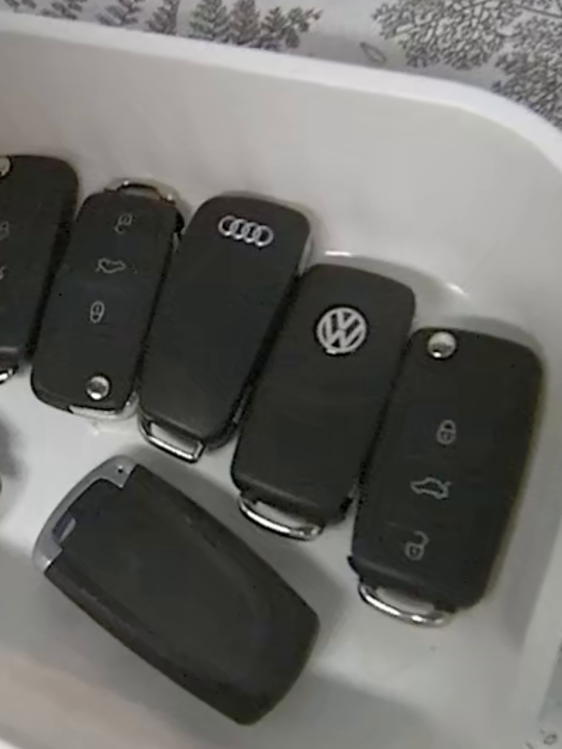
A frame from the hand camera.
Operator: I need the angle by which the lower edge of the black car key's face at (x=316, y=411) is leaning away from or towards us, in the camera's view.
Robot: 14 degrees towards.
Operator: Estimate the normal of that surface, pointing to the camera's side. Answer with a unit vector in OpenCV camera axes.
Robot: [-0.10, -0.28, -0.95]
